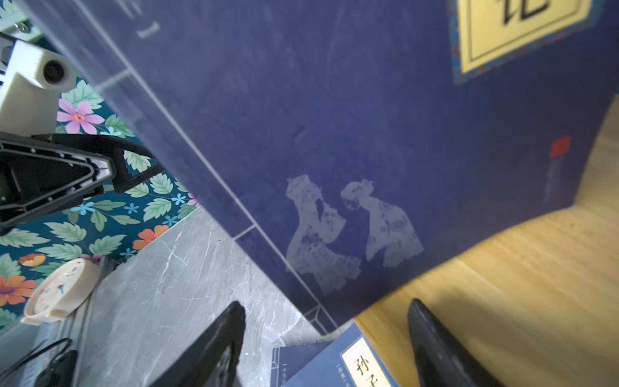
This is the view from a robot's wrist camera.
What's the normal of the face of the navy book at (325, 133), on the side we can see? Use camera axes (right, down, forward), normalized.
[0.14, 0.44, -0.89]
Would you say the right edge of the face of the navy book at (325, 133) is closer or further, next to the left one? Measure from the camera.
Further.
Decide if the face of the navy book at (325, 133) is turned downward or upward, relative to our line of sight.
Downward.
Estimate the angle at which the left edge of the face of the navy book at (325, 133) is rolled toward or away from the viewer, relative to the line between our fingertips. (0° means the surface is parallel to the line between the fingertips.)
11° toward the viewer.
